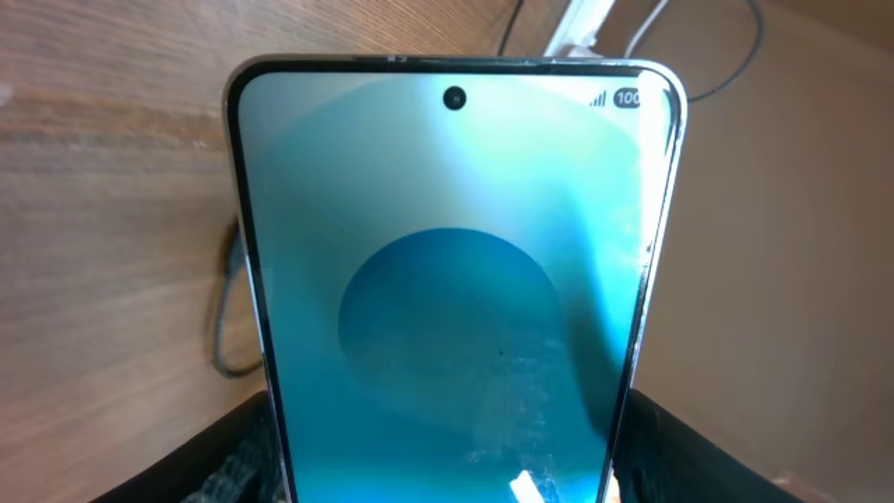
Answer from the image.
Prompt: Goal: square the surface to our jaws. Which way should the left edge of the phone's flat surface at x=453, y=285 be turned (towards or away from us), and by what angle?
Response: Turn it away from us by 1°.

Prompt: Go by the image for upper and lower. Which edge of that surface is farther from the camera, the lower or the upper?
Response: Lower.

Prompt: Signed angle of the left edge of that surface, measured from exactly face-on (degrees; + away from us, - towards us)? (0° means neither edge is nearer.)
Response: -1

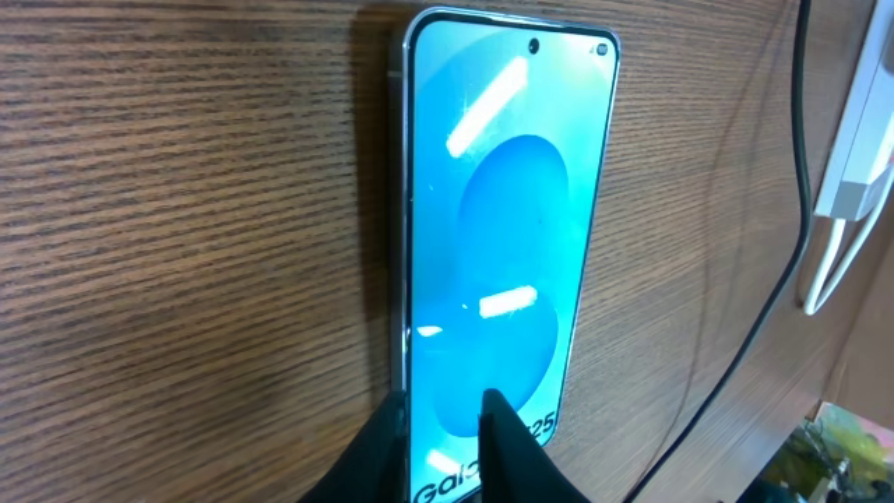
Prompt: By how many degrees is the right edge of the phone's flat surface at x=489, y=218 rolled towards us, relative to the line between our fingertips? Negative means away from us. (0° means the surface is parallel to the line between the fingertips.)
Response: -38

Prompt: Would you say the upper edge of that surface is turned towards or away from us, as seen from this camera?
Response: Towards.

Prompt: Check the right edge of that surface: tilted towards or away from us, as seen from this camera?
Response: Away.

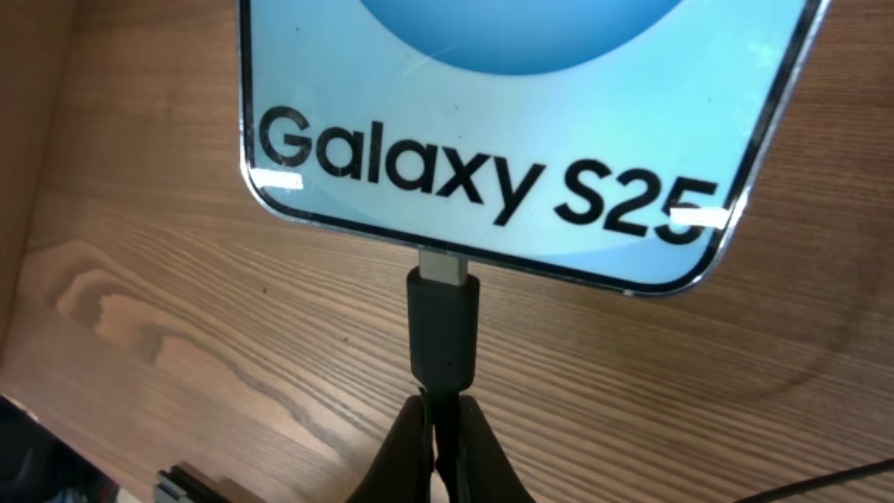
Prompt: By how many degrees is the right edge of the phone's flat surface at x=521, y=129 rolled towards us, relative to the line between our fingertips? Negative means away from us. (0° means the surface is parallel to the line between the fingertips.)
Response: 13

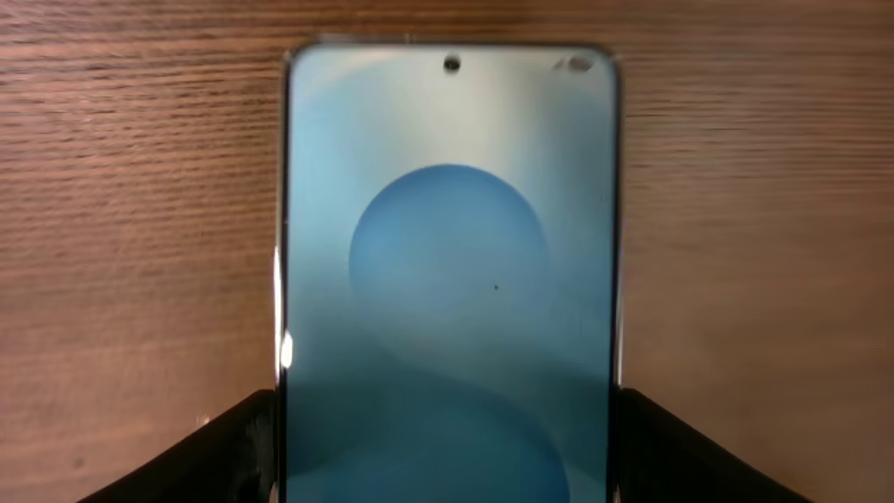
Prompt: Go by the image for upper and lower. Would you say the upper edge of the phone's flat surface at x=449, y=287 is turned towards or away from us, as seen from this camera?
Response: Towards.

